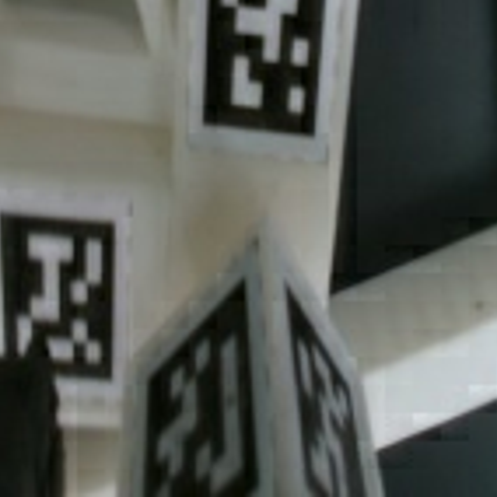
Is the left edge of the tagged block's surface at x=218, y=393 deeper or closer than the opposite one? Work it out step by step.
Normal (right, down, forward): x=-0.57, y=-0.55, z=-0.61
Result: Deeper.
